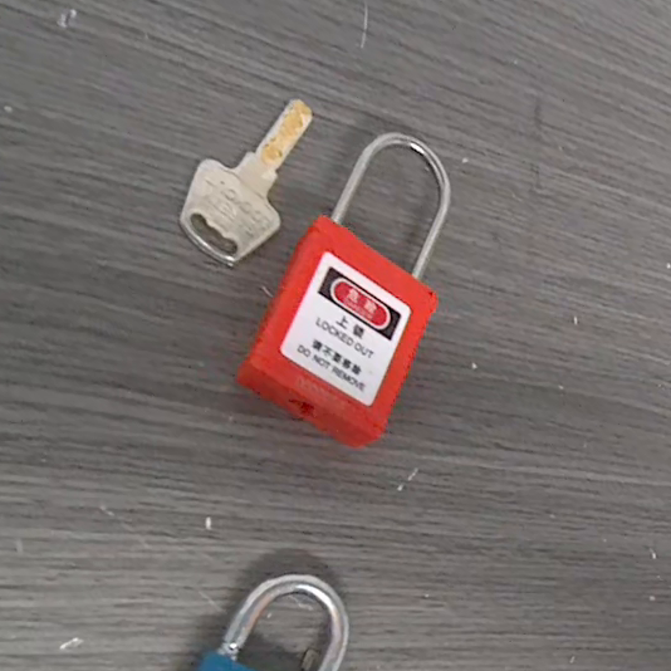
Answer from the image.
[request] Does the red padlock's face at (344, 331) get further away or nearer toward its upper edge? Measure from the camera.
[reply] Further away.
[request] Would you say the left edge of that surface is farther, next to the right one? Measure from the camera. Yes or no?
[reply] No.
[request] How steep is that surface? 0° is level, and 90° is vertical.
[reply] 0 degrees.
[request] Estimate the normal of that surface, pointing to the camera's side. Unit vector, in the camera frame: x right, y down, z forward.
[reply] x=0.32, y=-0.25, z=-0.91
